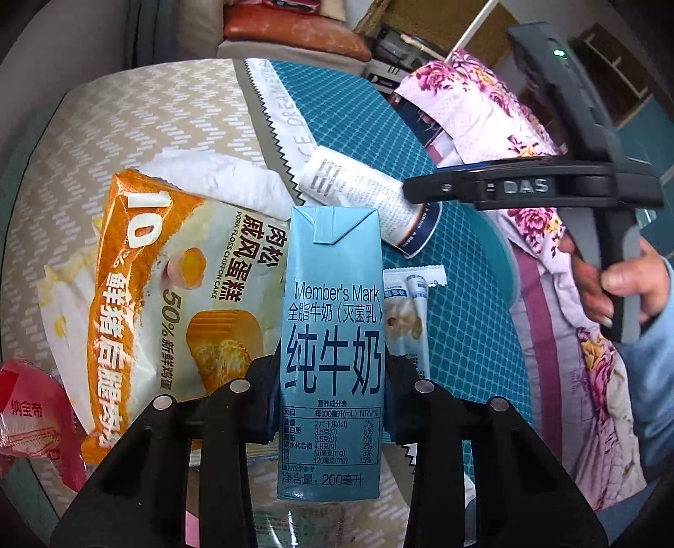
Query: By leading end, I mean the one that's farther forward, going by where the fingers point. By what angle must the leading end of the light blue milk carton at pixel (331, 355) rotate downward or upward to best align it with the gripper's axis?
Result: turn it 56° down
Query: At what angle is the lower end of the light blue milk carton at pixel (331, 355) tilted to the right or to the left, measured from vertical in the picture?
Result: 1° left
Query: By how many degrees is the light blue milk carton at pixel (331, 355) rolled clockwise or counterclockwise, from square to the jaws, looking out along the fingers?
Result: 1° CW
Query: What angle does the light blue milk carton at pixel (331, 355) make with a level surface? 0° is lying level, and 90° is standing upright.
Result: 6°
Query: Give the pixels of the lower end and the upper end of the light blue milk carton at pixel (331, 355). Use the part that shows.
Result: (328, 502) and (334, 206)
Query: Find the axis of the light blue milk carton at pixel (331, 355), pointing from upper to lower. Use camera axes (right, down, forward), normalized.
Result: (-0.01, 0.95, -0.32)
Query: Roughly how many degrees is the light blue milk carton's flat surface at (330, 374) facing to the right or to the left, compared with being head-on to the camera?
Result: 3° right
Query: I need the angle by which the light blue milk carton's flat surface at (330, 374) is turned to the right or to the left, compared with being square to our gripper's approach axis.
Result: 2° right
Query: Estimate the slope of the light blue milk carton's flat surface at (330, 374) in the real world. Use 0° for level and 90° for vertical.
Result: 20°
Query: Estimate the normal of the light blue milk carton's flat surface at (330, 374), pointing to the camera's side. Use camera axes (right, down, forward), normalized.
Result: (0.07, -0.31, -0.95)
